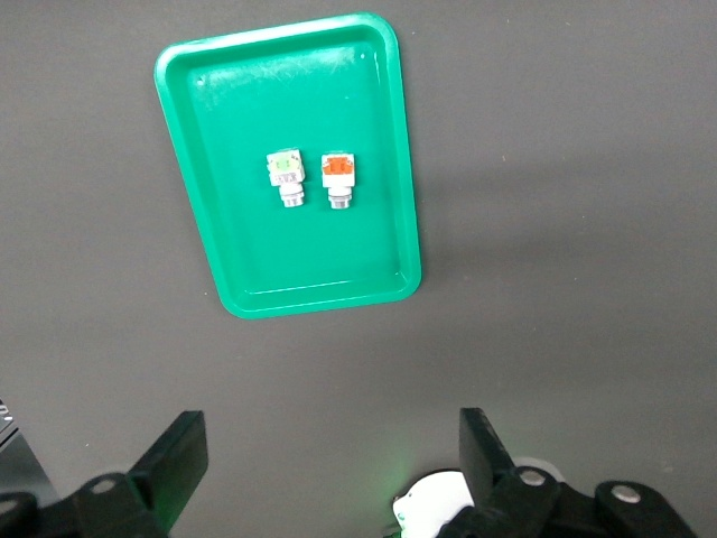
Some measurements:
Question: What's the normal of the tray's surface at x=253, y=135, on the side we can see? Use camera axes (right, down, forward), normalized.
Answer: x=-0.02, y=0.38, z=-0.92

